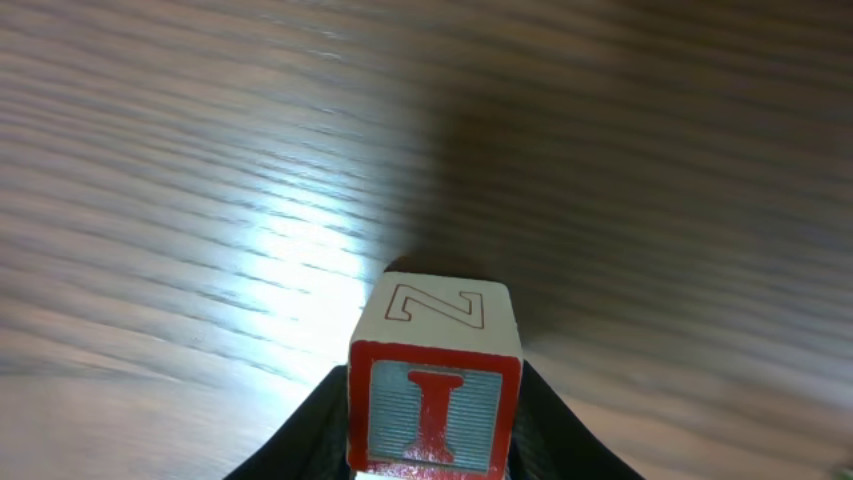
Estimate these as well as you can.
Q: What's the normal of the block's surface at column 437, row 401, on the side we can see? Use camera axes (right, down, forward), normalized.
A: (-0.04, 0.25, -0.97)
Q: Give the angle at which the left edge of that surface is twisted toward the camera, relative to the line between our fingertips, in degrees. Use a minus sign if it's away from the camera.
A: -3
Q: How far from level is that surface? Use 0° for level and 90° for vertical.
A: 5°
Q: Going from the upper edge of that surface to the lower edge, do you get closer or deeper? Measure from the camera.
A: Deeper
